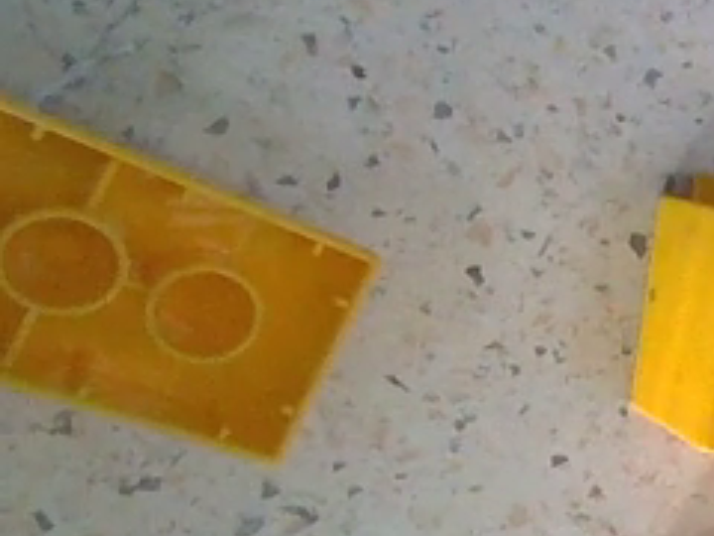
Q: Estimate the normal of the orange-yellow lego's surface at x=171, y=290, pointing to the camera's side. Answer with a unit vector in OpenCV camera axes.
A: x=0.12, y=0.08, z=-0.99
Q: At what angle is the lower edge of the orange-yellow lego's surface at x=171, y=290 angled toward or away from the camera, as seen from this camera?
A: Away by 6°
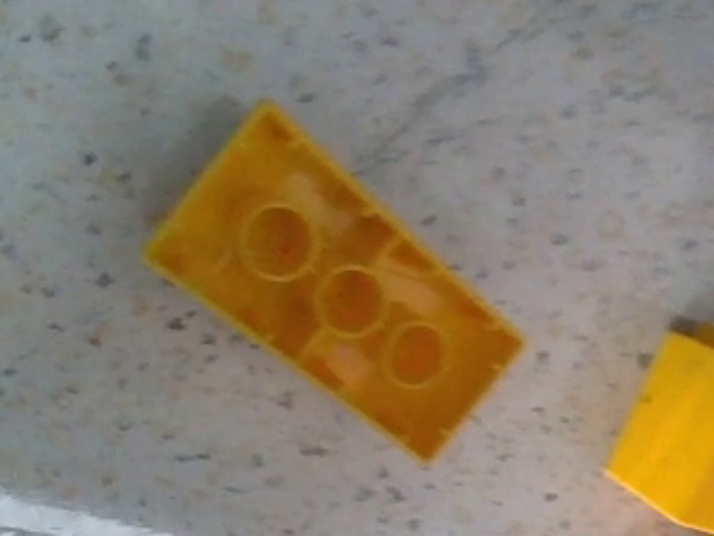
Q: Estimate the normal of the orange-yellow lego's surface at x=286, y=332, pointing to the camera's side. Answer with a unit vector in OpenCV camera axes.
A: x=0.34, y=0.05, z=-0.94
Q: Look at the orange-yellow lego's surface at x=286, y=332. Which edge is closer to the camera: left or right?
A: Left
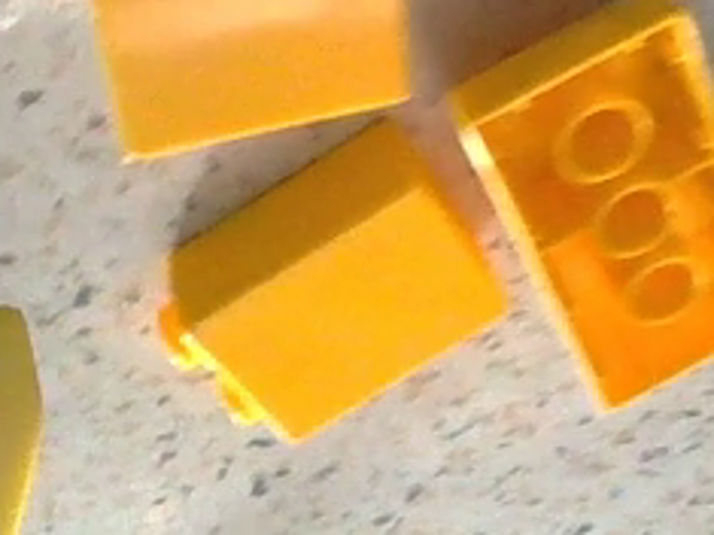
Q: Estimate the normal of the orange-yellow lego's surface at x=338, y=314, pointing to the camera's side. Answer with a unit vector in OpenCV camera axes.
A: x=0.25, y=0.65, z=-0.72
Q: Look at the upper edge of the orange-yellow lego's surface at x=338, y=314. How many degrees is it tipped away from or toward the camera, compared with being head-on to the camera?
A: Toward by 44°
